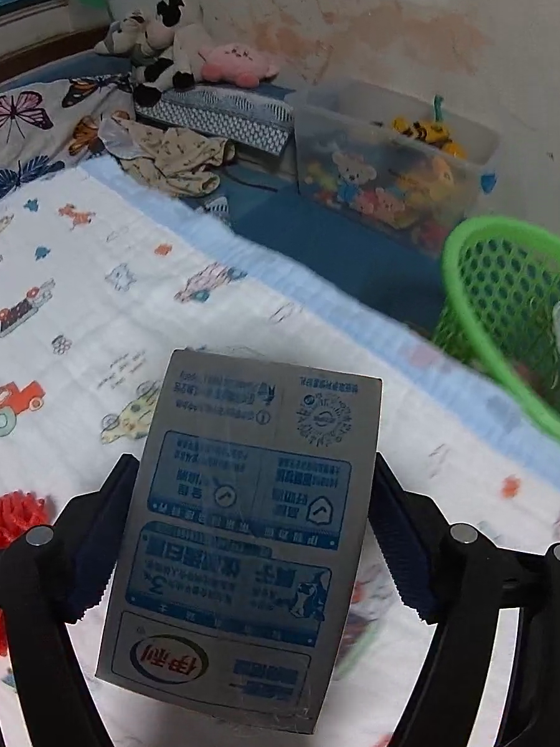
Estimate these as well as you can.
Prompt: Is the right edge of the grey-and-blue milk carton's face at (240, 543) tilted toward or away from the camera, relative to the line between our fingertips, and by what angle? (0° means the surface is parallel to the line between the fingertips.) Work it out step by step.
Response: Normal (right, down, forward): x=-0.05, y=-0.46, z=-0.89
Line between the fingertips: x=1.00, y=0.00, z=0.10
Result: 8 degrees toward.

